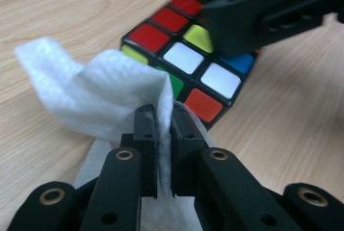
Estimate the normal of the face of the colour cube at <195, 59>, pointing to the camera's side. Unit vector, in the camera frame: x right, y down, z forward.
(0.20, -0.42, -0.89)
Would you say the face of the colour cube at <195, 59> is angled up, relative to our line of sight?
Yep.
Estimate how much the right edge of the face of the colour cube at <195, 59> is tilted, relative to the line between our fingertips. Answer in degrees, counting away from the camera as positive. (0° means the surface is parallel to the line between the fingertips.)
3
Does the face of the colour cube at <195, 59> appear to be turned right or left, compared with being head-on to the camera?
Right.
